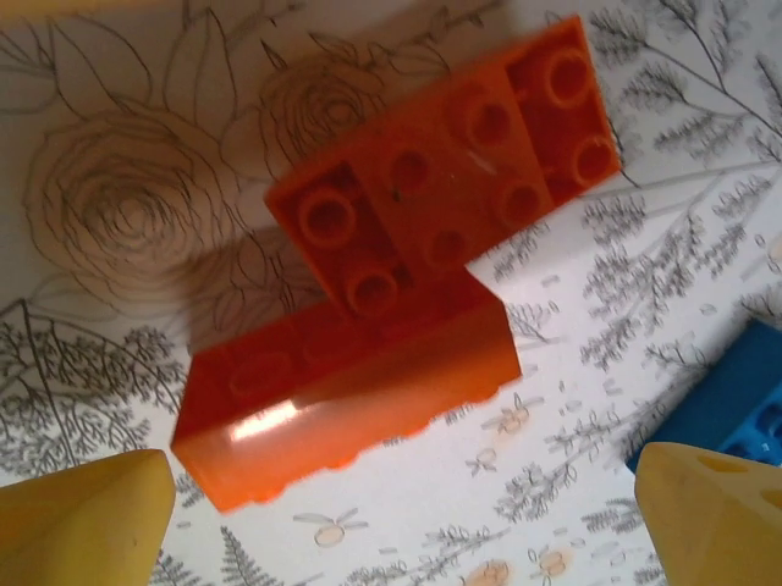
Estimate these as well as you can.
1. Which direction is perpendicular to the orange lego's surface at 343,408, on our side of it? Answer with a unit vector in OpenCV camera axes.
[0.25, 0.39, -0.89]
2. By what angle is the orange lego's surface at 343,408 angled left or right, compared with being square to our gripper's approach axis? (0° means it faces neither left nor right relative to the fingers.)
right by 15°
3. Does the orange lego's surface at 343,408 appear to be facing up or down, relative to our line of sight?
down
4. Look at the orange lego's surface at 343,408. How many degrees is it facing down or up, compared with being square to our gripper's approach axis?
up by 2°
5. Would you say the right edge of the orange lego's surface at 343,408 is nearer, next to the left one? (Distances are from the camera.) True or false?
false
